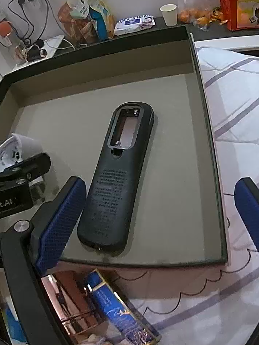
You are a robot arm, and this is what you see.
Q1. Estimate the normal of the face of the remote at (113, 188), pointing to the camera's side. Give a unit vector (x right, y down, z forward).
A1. x=-0.33, y=-0.37, z=-0.87

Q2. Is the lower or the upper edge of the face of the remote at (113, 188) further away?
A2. The upper edge

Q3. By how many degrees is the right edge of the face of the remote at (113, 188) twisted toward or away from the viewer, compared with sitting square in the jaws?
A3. 13 degrees toward the viewer

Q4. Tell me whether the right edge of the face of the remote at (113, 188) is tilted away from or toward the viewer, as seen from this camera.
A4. Toward the viewer

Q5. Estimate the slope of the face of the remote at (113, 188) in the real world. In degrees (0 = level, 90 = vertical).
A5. 2 degrees

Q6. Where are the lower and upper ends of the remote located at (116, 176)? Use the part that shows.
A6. (100, 251) and (135, 100)

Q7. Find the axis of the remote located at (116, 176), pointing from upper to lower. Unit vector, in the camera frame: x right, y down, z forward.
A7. x=-0.20, y=0.92, z=-0.33

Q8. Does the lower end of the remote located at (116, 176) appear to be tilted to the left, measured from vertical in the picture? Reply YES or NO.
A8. YES

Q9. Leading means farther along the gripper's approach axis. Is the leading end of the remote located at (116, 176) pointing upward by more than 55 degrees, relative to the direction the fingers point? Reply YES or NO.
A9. NO

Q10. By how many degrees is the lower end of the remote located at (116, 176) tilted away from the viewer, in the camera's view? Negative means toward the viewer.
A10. -20

